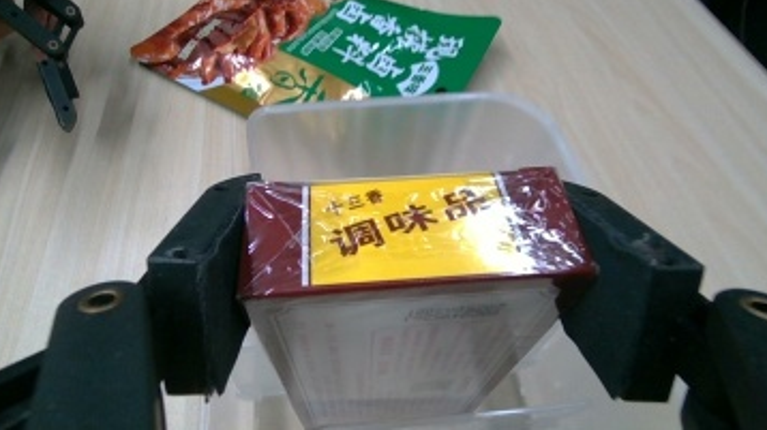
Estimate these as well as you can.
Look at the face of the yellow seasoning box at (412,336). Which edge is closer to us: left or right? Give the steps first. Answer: Normal (right, down, forward): x=0.12, y=0.82, z=-0.55
Result: left
